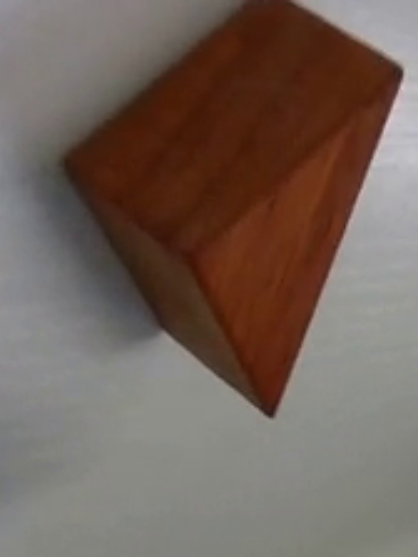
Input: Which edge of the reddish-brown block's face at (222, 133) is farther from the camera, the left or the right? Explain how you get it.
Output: Normal (right, down, forward): (-0.25, -0.55, -0.79)
Result: Left.
